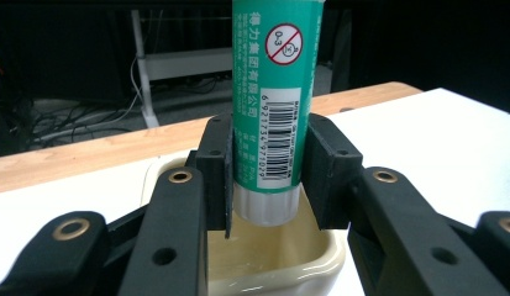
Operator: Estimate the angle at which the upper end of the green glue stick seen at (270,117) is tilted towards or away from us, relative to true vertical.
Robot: Away by 5 deg
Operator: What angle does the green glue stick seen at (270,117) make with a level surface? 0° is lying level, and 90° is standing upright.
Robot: 84 deg
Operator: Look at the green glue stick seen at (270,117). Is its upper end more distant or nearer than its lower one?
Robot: Nearer
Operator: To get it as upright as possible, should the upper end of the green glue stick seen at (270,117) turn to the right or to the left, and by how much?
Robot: Turn it right by 3 deg
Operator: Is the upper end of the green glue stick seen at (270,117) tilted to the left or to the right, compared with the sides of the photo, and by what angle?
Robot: Right by 1 deg
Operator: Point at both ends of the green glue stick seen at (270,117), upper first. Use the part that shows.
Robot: (272,0) and (267,225)
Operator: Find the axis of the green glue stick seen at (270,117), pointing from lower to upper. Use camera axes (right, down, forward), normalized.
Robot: x=0.00, y=-0.89, z=-0.45
